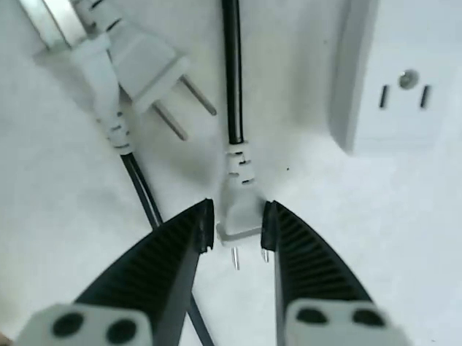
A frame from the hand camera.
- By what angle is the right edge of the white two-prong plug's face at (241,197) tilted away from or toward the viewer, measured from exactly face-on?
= away from the viewer by 6 deg
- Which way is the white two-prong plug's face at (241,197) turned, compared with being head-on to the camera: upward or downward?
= downward
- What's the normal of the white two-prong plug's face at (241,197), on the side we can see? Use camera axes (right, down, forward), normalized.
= [0.06, 0.31, -0.95]
